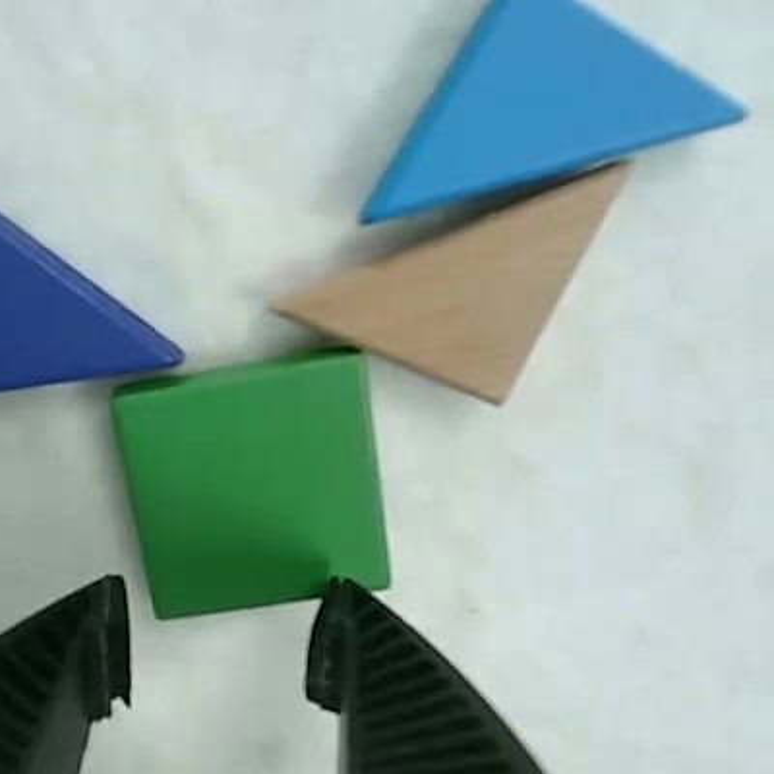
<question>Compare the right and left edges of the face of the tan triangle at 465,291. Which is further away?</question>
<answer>Right</answer>
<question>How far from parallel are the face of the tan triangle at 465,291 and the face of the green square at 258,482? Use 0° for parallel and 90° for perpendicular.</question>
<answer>1 degree</answer>
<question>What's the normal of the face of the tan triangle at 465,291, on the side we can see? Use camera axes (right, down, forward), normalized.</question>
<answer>x=0.13, y=0.24, z=-0.96</answer>
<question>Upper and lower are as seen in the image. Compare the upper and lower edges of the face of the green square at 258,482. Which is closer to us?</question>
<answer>Upper</answer>
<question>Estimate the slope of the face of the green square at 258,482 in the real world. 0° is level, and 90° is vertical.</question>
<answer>1 degree</answer>
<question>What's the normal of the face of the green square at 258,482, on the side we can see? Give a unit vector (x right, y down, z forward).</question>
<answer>x=0.16, y=0.23, z=-0.96</answer>
